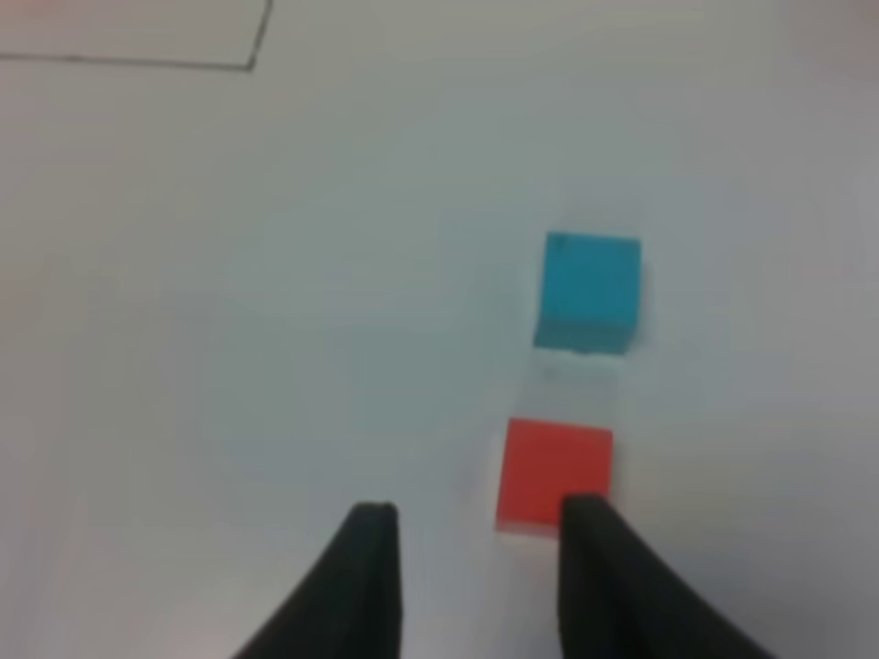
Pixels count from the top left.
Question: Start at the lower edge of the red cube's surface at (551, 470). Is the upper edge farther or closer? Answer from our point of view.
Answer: Farther.

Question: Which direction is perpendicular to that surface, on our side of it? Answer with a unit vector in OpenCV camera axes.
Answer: [-0.03, -0.30, -0.95]

